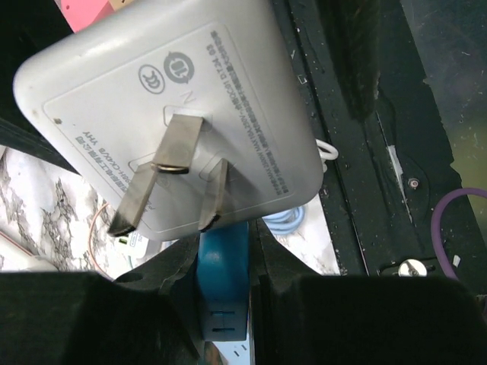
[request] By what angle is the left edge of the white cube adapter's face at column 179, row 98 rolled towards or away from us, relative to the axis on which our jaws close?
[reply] 0°.
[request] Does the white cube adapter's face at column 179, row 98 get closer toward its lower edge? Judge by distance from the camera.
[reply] No.
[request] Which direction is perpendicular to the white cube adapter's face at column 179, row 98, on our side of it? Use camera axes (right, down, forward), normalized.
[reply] (-0.01, 0.63, -0.78)
